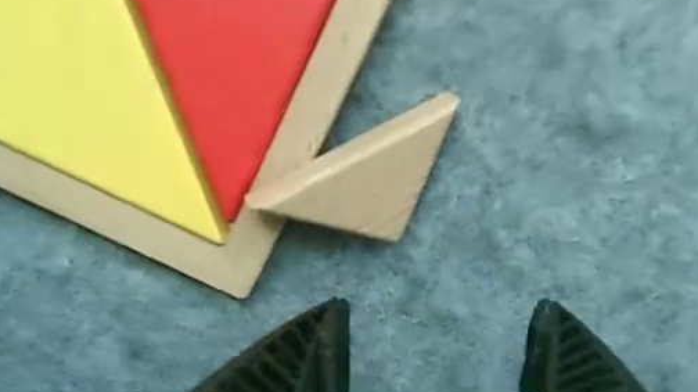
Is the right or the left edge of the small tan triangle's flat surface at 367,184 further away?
right
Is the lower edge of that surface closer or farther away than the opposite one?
farther away
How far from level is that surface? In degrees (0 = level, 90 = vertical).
19°
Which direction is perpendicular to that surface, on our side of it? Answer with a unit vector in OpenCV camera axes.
(0.24, 0.28, -0.93)
